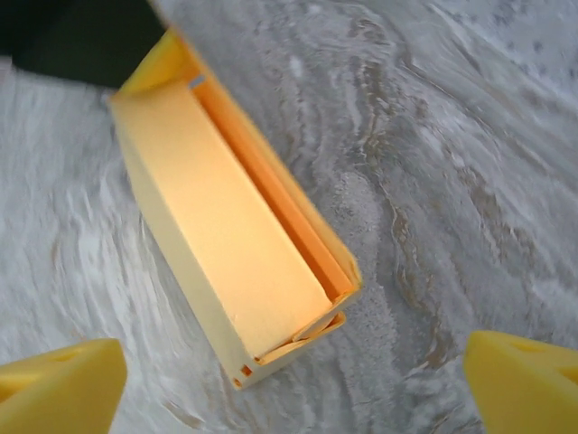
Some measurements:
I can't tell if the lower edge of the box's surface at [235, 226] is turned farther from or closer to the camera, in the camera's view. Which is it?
Closer
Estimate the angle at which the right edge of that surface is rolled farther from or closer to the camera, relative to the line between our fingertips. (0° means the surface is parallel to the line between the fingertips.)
Farther by 7°
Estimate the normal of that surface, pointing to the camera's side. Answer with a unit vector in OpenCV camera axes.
x=0.11, y=-0.38, z=-0.92
